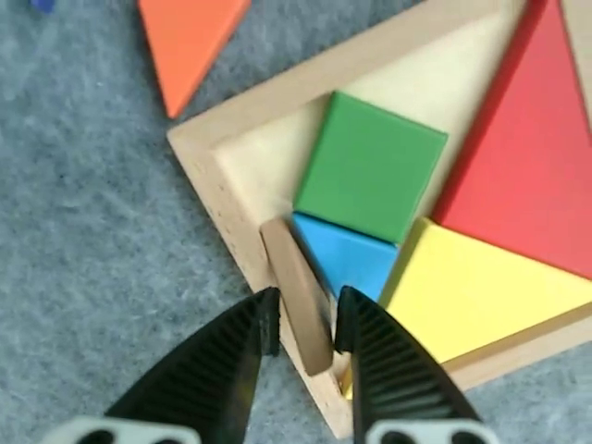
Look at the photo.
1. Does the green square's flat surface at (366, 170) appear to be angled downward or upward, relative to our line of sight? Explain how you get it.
Normal (right, down, forward): [0.02, 0.33, -0.94]
Result: down
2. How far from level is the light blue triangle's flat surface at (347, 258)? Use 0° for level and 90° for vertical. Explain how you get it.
Normal (right, down, forward): [0.02, 0.30, -0.95]
Up: [0.03, 0.30, -0.96]
Result: 1°
